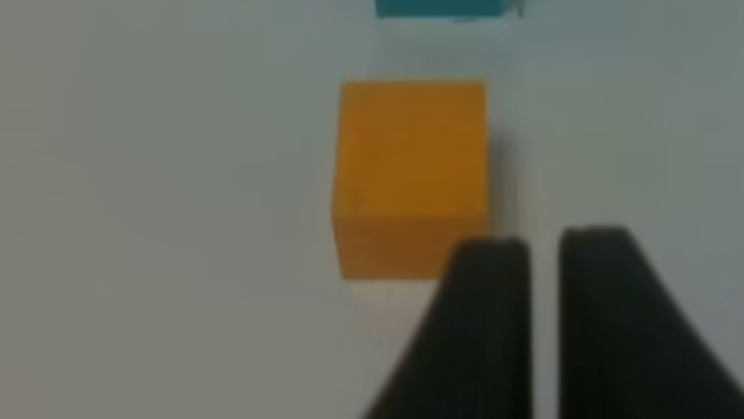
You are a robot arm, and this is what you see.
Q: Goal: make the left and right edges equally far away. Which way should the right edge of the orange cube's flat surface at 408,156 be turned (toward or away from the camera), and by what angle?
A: Turn it 6 deg away from the camera
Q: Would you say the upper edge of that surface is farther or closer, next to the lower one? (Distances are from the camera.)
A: Farther
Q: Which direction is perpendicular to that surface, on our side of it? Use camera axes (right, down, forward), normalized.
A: x=-0.11, y=-0.43, z=-0.89
